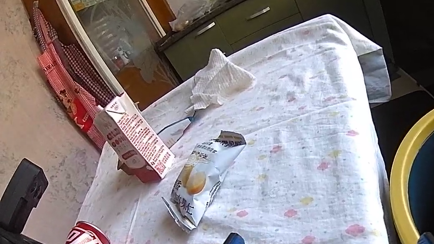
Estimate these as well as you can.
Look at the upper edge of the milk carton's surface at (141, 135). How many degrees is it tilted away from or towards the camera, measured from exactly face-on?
Away from the camera by 12 deg.

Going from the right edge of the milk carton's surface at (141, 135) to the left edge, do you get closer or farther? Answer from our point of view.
Closer.

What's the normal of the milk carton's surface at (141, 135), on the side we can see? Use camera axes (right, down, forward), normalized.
[0.72, -0.19, -0.66]

